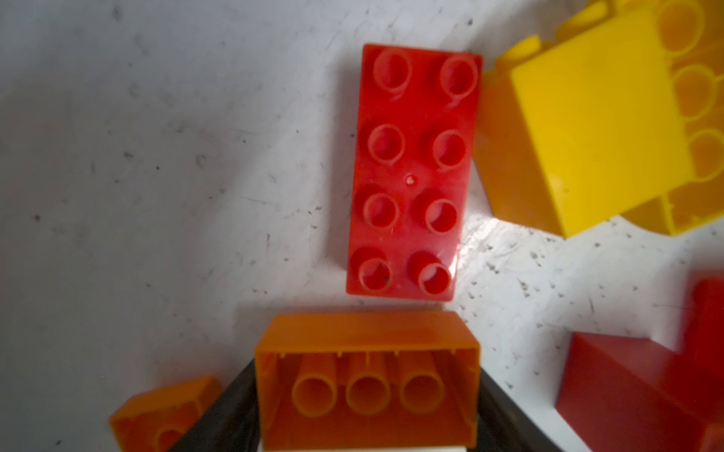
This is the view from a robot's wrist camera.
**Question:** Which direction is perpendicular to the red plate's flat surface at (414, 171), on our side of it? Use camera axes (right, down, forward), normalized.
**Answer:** (-0.02, 0.15, -0.99)

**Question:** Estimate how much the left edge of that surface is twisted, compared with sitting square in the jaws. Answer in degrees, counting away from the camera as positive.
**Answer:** 2

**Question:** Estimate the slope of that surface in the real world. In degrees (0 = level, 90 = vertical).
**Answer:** 2°

